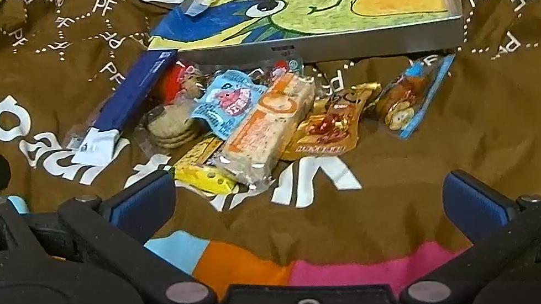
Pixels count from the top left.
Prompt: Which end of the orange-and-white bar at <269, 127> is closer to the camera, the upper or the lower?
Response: The lower end.

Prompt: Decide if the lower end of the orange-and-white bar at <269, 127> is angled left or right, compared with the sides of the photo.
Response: Left.

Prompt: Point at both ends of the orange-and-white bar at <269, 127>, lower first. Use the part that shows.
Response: <234, 179> and <303, 74>

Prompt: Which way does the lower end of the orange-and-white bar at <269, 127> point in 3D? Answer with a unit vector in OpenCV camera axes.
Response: (-0.38, 0.63, -0.68)

